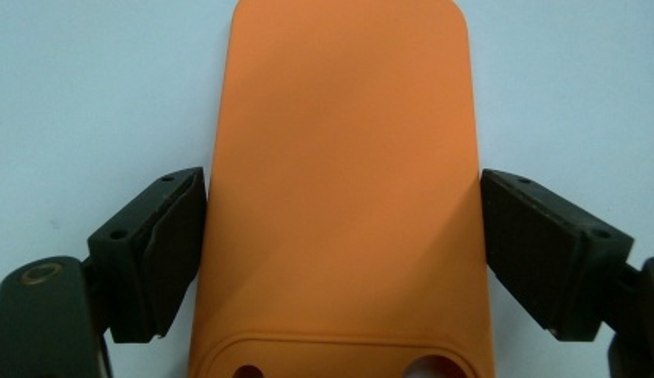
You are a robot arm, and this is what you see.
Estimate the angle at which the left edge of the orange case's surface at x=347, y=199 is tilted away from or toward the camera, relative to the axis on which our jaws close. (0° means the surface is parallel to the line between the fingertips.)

Toward the camera by 1 deg

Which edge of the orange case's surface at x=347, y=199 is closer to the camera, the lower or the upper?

The lower edge

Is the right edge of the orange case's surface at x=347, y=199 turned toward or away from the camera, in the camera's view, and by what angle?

Away from the camera by 6 deg

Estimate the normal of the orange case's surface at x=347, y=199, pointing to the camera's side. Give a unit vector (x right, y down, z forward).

(0.05, -0.23, -0.97)

